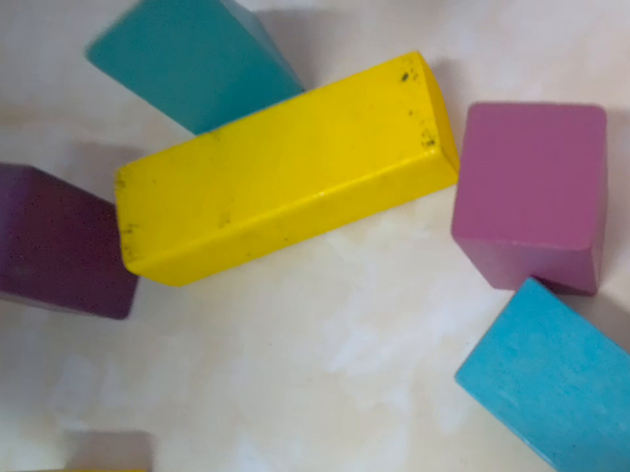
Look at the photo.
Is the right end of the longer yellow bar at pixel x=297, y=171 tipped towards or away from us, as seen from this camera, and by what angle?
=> 25 deg towards.
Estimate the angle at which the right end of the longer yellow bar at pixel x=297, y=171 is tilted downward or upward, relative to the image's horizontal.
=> 23 deg up.
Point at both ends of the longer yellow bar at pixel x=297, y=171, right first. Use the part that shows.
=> x=446, y=108 and x=112, y=250
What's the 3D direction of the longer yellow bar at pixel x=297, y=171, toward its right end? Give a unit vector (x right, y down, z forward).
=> (0.82, -0.40, -0.42)
